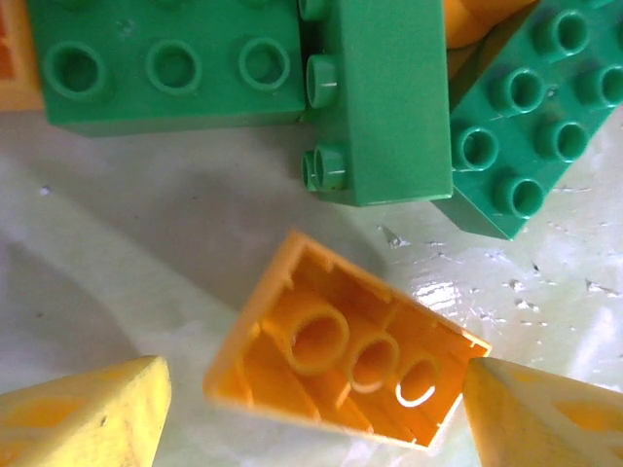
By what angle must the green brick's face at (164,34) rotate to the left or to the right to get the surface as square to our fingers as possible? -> turn it 12° to the left
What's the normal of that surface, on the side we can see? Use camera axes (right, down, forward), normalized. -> (0.18, 0.16, -0.97)
